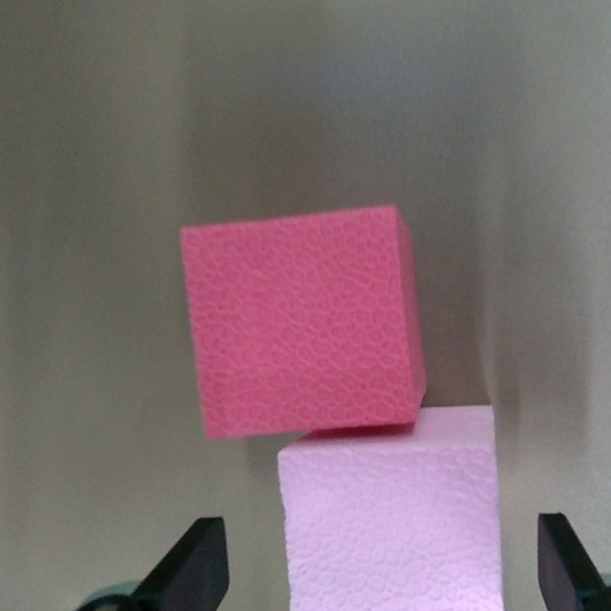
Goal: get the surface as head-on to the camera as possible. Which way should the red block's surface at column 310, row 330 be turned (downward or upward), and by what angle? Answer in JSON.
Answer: {"turn": "down", "degrees": 2}
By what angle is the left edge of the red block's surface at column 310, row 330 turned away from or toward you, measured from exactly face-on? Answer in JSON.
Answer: {"direction": "away", "degrees": 16}
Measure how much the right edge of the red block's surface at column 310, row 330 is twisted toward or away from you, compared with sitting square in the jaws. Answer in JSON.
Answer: {"direction": "toward", "degrees": 5}
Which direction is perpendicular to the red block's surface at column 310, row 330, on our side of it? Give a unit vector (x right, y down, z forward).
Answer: (-0.28, -0.08, -0.96)
